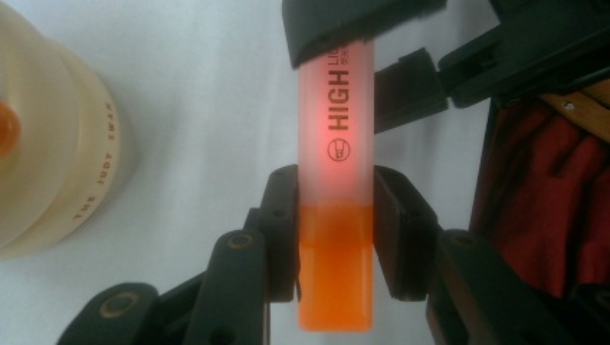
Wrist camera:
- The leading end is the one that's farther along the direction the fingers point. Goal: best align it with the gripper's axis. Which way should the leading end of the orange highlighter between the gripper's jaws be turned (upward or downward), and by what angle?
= turn it 71 deg down
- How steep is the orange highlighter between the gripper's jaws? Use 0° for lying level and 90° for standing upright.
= 4 deg
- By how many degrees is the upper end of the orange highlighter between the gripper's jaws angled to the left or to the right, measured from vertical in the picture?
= 1 deg right
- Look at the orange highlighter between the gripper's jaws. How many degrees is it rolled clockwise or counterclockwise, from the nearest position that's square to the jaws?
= 0 deg
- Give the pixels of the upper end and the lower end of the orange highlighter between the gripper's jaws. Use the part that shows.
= x=338, y=41 and x=334, y=332
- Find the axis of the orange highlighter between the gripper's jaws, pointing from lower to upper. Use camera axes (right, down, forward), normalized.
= (0.01, -1.00, 0.01)
